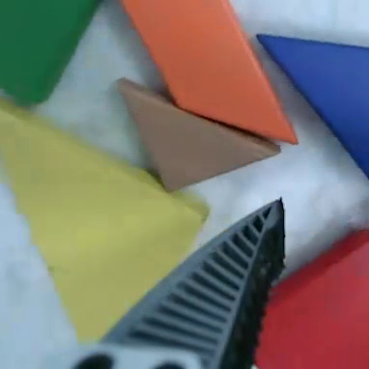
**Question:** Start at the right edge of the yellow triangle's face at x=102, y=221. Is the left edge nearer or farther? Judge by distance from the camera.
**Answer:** farther

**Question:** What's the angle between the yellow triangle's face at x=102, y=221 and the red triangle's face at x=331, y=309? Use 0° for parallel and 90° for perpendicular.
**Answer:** 4°

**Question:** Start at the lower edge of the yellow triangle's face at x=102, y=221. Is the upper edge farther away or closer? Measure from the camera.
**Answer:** closer

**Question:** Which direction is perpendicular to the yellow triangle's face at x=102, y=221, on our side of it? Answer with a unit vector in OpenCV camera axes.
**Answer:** [-0.22, 0.34, -0.91]

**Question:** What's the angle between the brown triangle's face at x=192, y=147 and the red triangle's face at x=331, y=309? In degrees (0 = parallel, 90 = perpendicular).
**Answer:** 12°

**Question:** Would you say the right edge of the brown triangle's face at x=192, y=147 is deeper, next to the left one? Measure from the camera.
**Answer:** no

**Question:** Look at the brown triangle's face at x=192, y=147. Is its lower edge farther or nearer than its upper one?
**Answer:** farther

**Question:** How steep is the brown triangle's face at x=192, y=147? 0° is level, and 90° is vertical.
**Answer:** 11°

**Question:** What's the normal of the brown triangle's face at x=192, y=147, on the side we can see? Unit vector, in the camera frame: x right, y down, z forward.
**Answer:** [-0.35, 0.38, -0.86]

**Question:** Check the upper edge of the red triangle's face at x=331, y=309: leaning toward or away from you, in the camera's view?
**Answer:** toward

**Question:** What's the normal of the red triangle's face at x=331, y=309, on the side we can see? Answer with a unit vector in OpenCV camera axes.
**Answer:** [-0.15, 0.36, -0.92]

